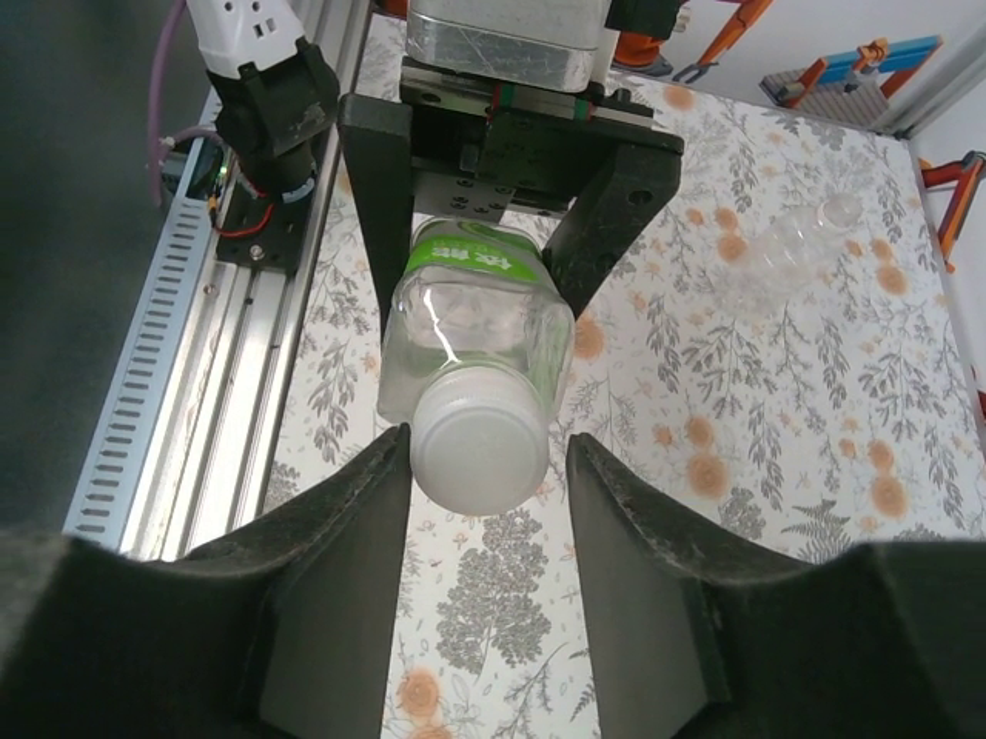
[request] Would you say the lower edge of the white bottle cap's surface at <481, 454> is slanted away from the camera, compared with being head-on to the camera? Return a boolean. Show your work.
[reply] Normal (right, down, forward): x=0.09, y=0.39, z=-0.92
Result: true
